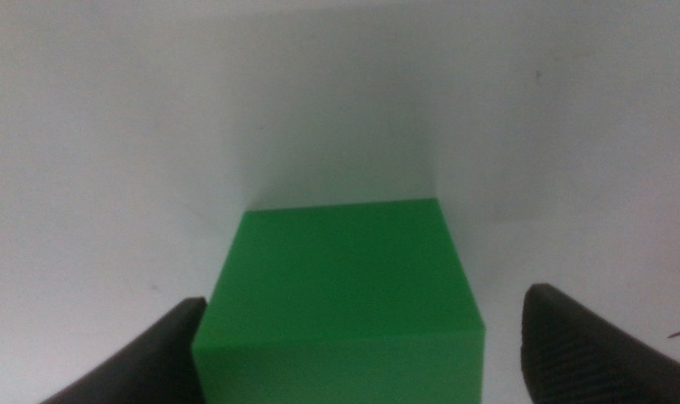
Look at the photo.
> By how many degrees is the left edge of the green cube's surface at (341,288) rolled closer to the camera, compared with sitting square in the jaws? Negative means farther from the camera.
-1
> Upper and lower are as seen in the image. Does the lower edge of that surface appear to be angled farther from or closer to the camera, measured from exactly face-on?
Closer.
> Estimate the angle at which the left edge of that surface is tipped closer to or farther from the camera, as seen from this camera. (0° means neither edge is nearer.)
6° farther.
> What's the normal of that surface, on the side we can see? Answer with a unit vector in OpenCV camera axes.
x=-0.06, y=-0.89, z=-0.46
